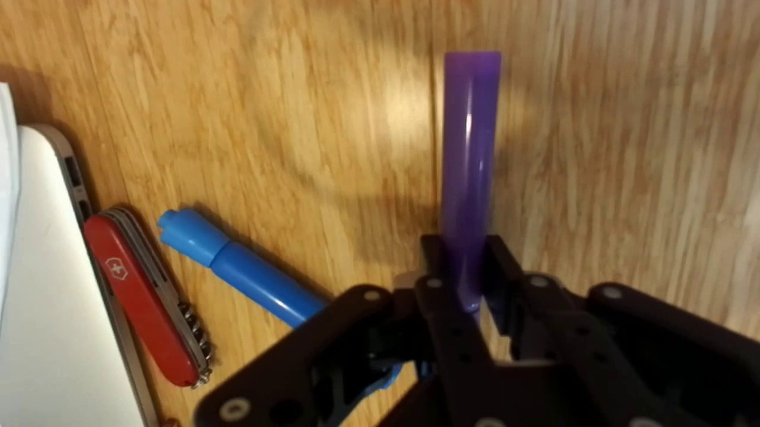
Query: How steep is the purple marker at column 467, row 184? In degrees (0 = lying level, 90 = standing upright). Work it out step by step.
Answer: Ends: lower column 461, row 311; upper column 472, row 51
Axis, upper to lower (right, down, forward): [0.04, 0.93, 0.38]
Up: [-0.14, 0.29, -0.95]
Result: 5°
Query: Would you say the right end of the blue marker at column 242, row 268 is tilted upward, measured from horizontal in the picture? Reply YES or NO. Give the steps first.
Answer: Ends: right column 316, row 318; left column 162, row 214
Result: NO
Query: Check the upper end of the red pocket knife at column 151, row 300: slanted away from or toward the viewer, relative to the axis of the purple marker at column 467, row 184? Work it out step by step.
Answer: Ends: upper column 100, row 212; lower column 200, row 386
Axis, lower to upper (right, down, forward): [-0.37, -0.90, -0.22]
Other ends: upper column 472, row 51; lower column 461, row 311
Other axis, lower to upper: [-0.04, -0.93, -0.38]
Result: away from the viewer
